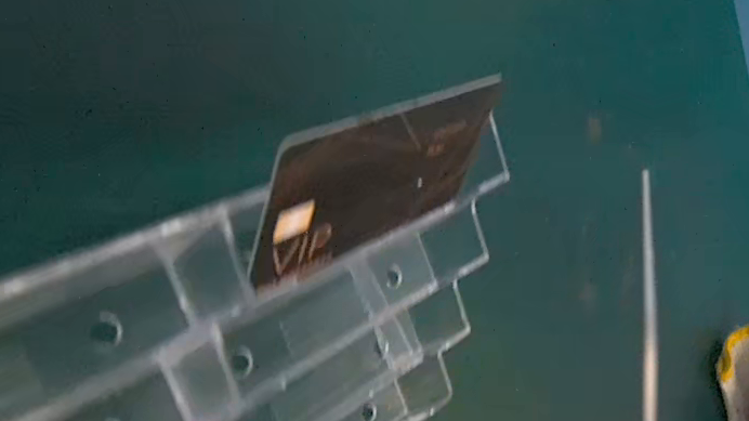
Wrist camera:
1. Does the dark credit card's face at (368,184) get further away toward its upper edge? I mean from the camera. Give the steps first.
Normal (right, down, forward): [0.60, 0.67, -0.44]
Result: no
